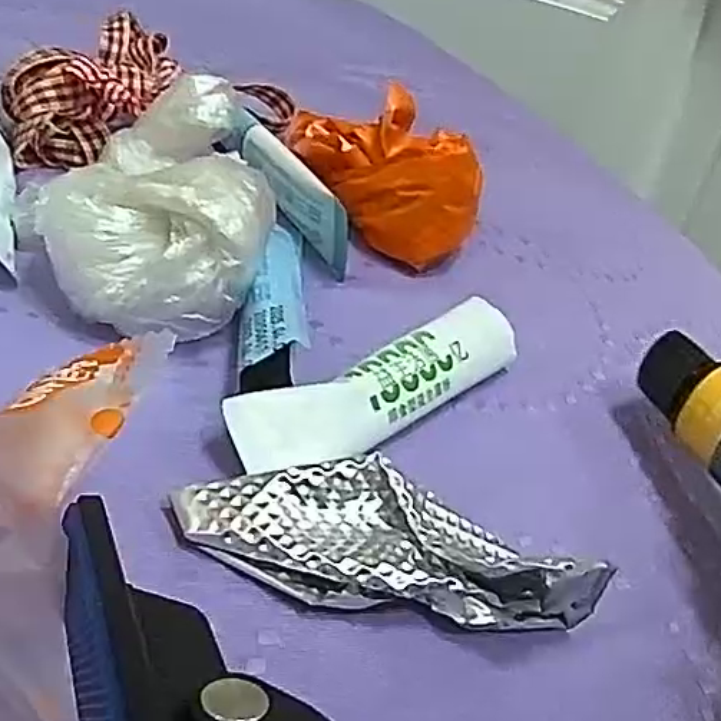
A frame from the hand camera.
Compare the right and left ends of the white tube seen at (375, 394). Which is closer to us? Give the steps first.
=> Ends: right (510, 325); left (238, 459)
Axis, left to right (right, down, forward): (0.66, -0.28, 0.70)
Result: the left end
